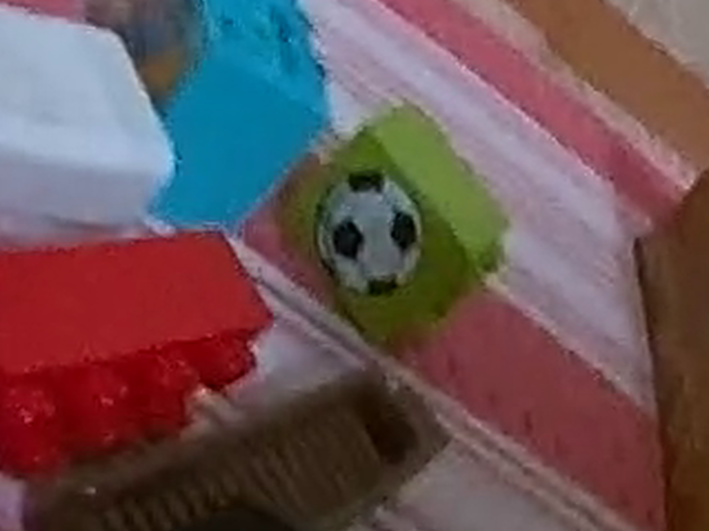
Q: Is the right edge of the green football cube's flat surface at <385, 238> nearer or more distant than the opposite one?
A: Nearer
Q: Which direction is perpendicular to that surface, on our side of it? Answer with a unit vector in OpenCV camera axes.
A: [-0.34, 0.24, -0.91]
